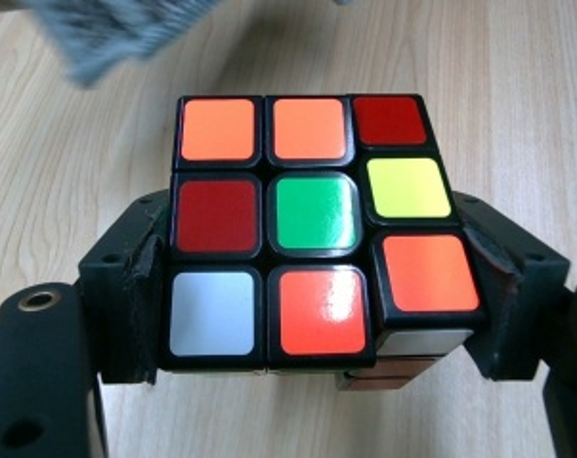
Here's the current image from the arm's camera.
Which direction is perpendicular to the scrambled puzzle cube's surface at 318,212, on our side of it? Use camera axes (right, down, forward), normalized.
[0.00, -0.42, -0.91]
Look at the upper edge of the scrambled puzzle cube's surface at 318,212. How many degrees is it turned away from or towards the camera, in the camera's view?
Away by 27 degrees.
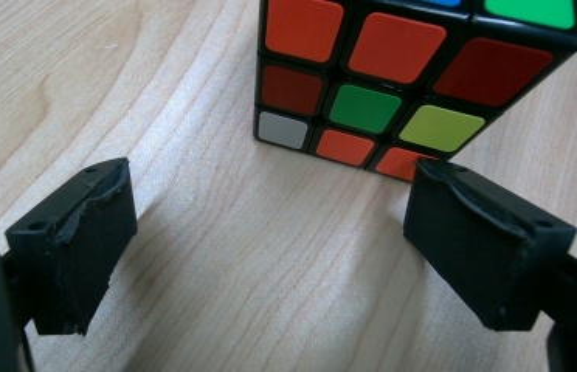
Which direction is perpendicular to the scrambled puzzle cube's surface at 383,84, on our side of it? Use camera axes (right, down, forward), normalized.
[-0.22, 0.84, -0.49]
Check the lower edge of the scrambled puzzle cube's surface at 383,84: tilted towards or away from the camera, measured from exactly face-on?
Away.
